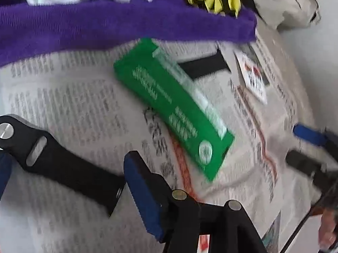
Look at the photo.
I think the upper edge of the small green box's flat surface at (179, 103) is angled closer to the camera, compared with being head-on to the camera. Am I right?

nope

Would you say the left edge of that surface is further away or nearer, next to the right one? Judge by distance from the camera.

nearer

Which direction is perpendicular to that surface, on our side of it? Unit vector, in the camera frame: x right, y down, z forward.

x=0.55, y=-0.23, z=-0.80

